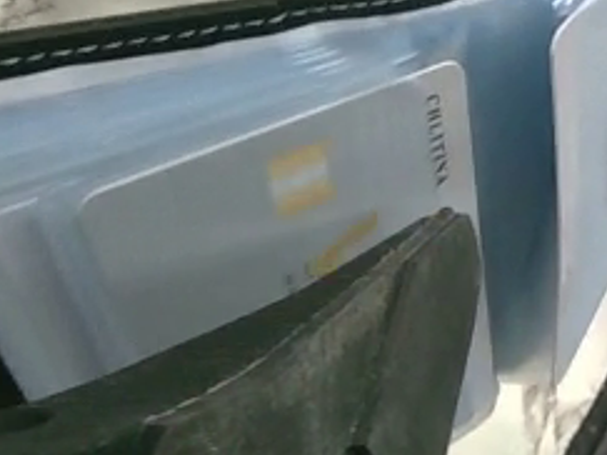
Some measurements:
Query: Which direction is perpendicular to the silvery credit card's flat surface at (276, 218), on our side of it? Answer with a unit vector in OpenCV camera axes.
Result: x=0.37, y=0.59, z=-0.71
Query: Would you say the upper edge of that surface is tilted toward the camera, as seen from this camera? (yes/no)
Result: yes
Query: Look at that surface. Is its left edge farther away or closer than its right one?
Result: closer
